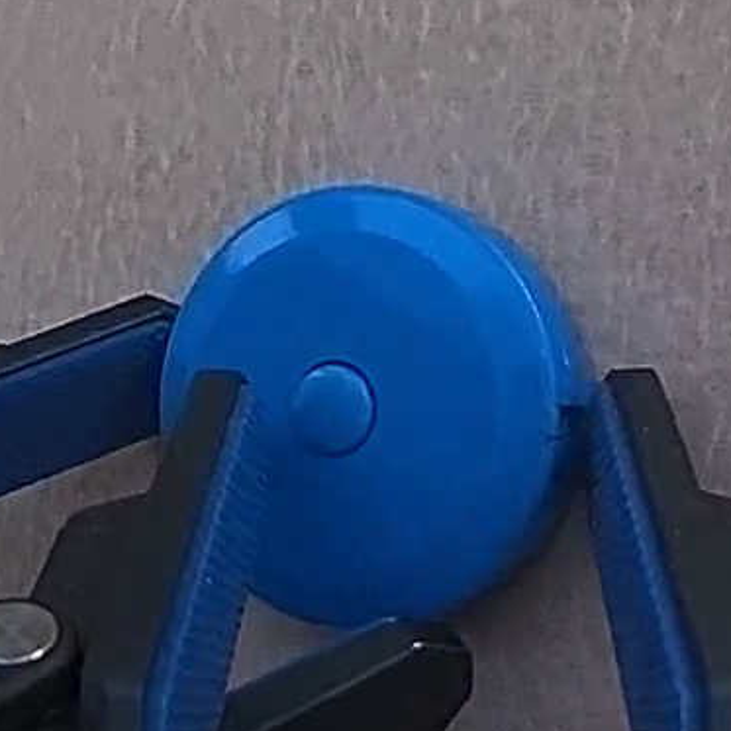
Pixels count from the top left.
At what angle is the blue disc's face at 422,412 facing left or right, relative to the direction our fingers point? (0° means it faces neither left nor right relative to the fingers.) 23 degrees left
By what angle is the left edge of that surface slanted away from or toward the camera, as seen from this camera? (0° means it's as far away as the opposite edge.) 21 degrees away
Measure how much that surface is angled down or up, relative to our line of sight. 6 degrees down
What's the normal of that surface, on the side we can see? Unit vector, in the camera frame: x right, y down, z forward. [-0.40, 0.07, -0.92]
